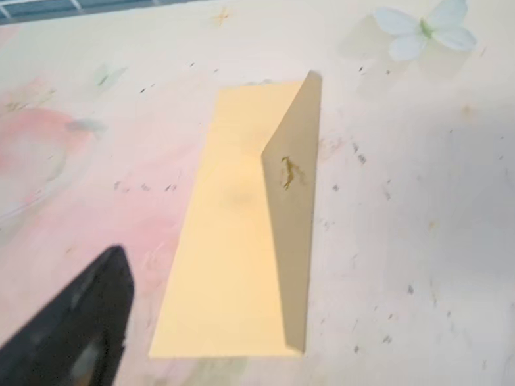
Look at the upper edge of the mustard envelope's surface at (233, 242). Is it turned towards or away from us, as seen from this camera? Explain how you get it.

Normal (right, down, forward): x=-0.30, y=-0.47, z=-0.83
Result: away

